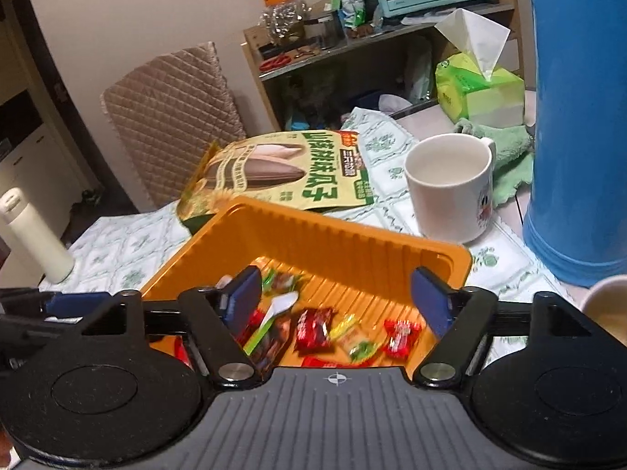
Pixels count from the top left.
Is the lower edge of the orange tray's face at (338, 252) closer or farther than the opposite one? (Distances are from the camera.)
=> Farther
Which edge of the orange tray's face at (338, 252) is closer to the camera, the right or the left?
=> Right
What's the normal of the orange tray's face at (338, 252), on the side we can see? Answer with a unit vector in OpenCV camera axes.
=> [-0.62, 0.48, -0.62]
